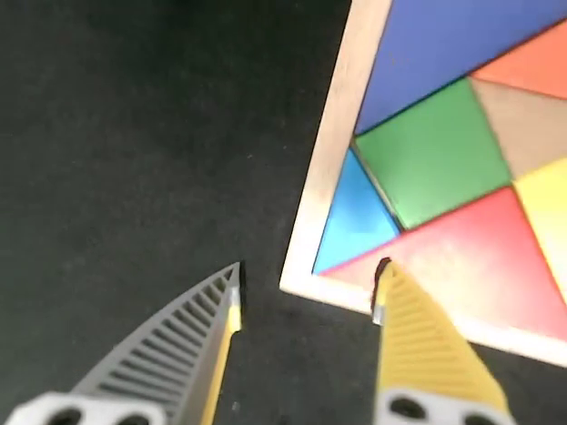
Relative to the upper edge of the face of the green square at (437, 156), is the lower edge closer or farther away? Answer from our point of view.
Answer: farther away
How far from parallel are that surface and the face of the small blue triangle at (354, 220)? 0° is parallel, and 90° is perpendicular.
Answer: 2 deg
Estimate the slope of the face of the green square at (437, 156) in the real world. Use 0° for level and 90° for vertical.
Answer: 2 deg
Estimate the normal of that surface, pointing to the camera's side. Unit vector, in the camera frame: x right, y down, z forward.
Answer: (-0.16, 0.41, -0.90)
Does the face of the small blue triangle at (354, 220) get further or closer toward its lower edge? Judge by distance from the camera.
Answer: further
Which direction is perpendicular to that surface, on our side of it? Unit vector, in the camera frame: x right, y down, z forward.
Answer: (-0.17, 0.37, -0.91)
